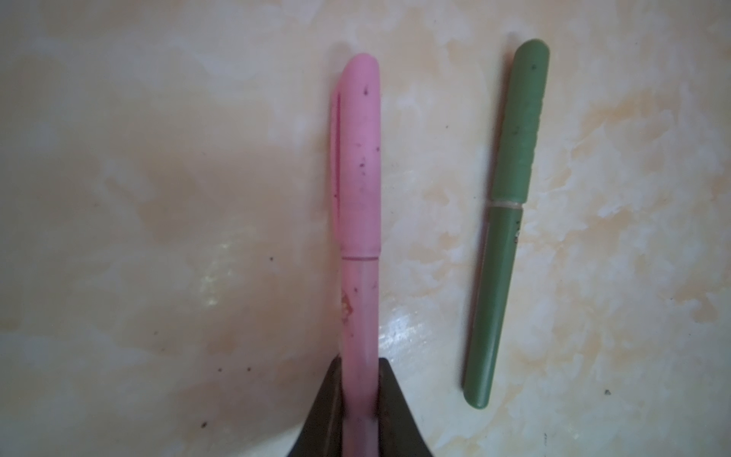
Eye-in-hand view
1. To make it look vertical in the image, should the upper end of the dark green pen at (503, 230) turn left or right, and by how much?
turn it 9 degrees left
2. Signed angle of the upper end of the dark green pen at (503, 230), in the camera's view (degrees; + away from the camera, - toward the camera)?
-1
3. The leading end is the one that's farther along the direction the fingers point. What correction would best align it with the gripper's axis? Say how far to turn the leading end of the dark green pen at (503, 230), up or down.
turn it 67 degrees down
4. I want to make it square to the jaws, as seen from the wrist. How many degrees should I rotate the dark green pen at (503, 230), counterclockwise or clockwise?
turn it 9 degrees counterclockwise
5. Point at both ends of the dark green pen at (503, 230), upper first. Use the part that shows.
(534, 39) and (474, 407)
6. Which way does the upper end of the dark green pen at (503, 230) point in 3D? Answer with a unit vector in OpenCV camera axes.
(0.14, -0.99, -0.08)
